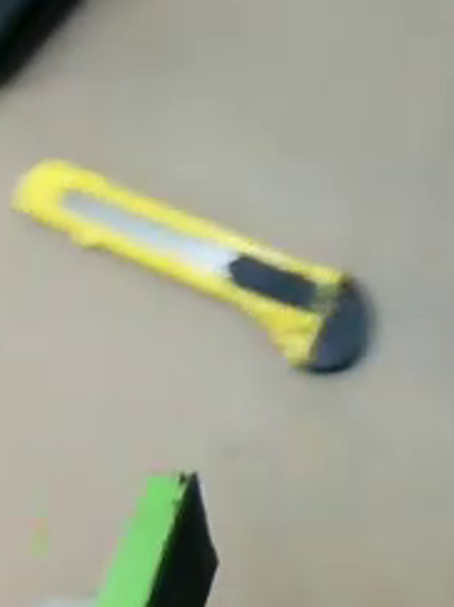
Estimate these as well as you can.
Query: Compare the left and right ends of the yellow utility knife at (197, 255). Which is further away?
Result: the left end
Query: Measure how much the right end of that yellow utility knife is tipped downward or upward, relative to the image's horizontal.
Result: 25° downward
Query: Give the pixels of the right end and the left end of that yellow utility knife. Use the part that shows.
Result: (371, 336) and (24, 172)
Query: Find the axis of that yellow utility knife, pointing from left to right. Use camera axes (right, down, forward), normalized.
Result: (0.88, 0.41, -0.25)
